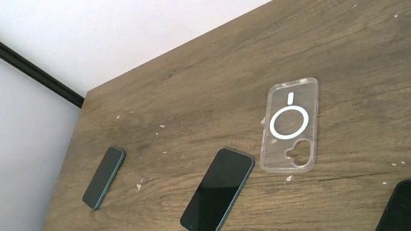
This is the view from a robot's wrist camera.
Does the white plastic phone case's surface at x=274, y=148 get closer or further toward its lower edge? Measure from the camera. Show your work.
Normal (right, down, forward): [-0.56, -0.47, -0.68]
Result: closer
